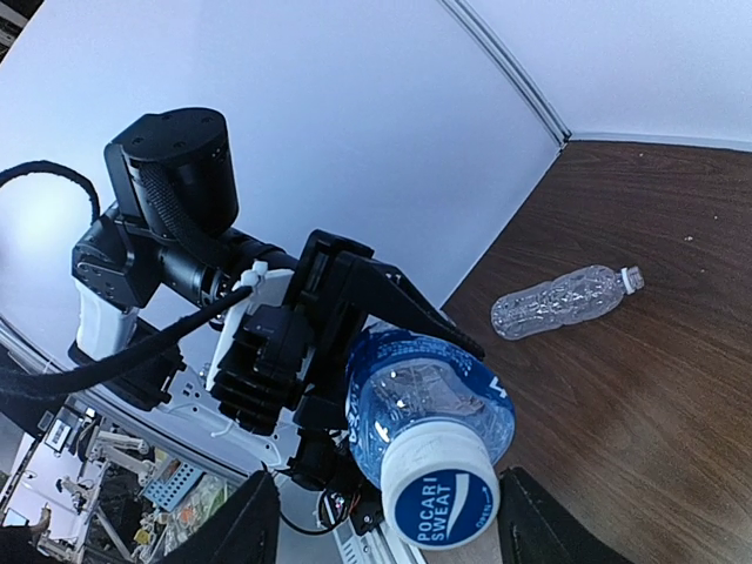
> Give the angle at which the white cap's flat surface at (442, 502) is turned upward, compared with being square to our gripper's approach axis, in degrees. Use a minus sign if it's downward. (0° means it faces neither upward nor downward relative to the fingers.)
21
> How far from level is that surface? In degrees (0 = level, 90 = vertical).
63°.
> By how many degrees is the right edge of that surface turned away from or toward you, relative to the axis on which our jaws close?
3° toward.
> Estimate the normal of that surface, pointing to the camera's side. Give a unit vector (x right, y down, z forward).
(-0.08, 0.06, -0.99)
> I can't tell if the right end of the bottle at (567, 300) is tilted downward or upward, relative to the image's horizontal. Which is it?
Up.
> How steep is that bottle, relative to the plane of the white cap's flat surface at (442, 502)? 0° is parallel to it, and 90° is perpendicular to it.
35°.
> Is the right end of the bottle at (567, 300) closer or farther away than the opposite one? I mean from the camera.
Closer.
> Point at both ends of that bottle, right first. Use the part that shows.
(642, 276) and (491, 322)
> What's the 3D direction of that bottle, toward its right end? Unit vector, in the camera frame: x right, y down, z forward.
(0.70, -0.29, -0.65)
